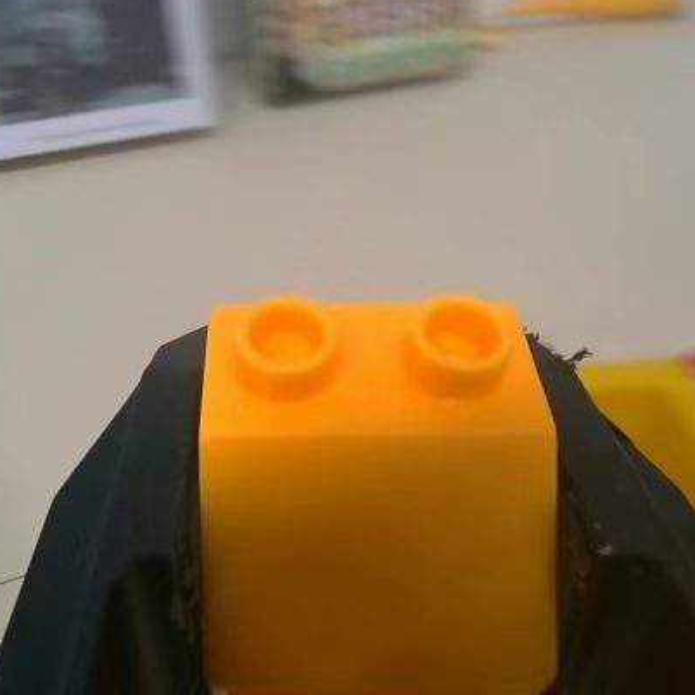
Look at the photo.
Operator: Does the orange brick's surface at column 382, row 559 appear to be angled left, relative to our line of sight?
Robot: no
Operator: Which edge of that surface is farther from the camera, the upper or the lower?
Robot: the lower edge
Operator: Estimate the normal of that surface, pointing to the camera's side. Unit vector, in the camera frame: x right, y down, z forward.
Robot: [0.09, 0.22, -0.97]
